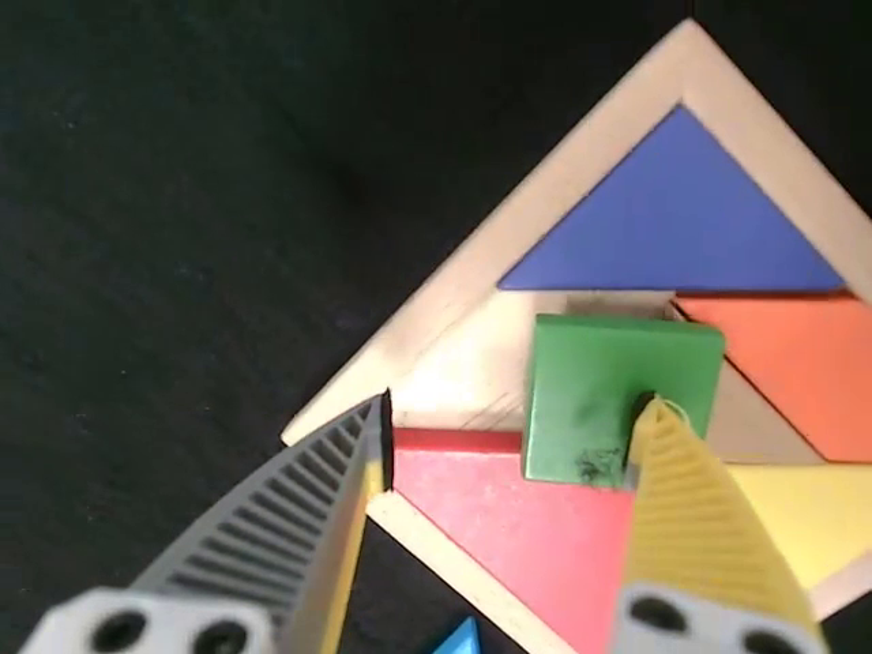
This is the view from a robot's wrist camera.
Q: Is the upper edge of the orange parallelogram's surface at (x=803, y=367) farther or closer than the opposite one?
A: closer
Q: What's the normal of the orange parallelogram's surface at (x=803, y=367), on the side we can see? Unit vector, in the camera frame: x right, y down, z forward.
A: [-0.09, 0.36, -0.93]
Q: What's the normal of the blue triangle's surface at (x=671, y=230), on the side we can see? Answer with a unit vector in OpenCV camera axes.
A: [-0.10, 0.37, -0.93]
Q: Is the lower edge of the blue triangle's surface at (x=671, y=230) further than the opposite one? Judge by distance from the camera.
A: yes
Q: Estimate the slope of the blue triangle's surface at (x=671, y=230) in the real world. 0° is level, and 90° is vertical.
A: 3°
